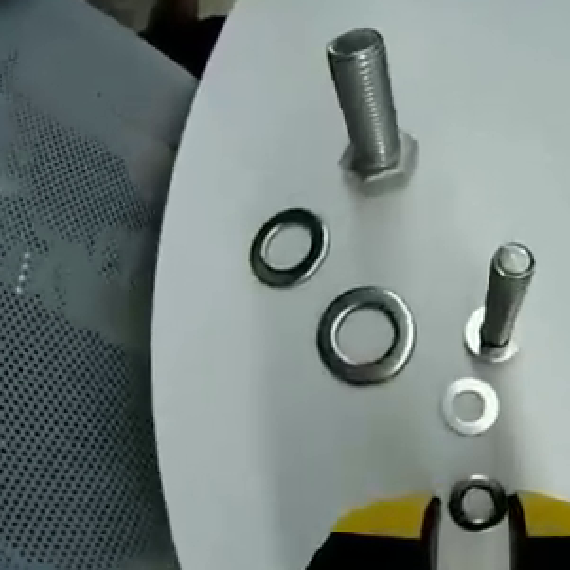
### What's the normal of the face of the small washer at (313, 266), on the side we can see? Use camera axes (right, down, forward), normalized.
x=-0.41, y=-0.38, z=-0.83

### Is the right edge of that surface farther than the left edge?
no

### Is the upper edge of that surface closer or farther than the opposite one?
farther

